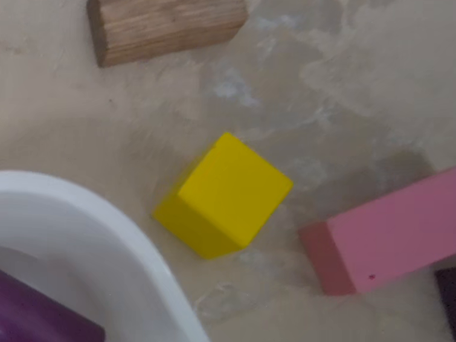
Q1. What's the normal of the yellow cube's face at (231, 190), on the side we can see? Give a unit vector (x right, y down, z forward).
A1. x=0.44, y=-0.30, z=-0.85

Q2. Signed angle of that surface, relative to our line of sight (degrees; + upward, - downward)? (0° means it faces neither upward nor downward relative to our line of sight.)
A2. 17

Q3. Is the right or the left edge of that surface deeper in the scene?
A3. the right edge

